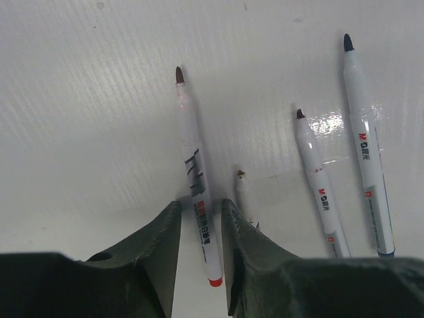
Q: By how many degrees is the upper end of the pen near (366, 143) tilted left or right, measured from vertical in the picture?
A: 10° left
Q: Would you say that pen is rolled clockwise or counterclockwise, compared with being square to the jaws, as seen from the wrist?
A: counterclockwise
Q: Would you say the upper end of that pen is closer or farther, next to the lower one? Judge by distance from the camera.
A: closer
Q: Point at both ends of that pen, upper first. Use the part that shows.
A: (346, 33) and (386, 256)
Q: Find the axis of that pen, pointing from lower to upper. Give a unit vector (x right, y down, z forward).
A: x=-0.37, y=-0.87, z=-0.33
